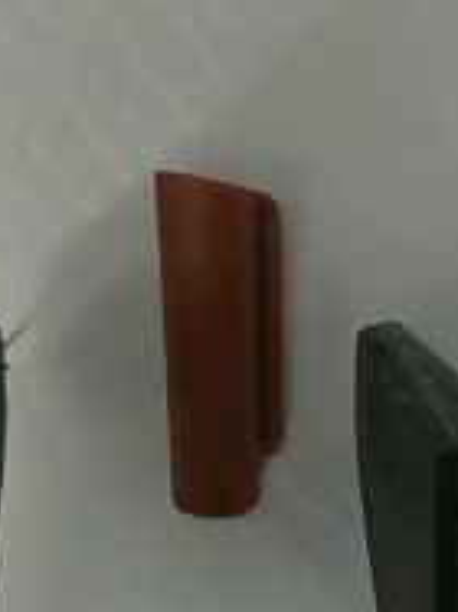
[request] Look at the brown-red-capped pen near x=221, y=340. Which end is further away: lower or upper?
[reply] lower
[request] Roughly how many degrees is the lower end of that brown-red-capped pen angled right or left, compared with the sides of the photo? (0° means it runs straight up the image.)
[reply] 3° right
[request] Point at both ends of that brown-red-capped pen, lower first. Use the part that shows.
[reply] x=232, y=515 and x=212, y=169
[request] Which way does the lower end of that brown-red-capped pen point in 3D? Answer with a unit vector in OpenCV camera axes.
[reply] (0.05, 0.97, 0.25)
